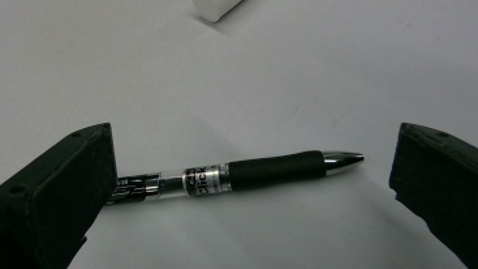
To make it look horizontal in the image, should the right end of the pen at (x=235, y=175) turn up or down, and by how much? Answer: turn it down by 8 degrees
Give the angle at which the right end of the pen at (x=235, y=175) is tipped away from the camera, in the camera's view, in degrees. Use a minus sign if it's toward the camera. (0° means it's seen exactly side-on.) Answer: -6
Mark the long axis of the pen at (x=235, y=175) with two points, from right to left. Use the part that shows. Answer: (x=363, y=158) and (x=108, y=192)
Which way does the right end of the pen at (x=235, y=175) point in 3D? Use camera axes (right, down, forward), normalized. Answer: (0.99, -0.15, -0.05)
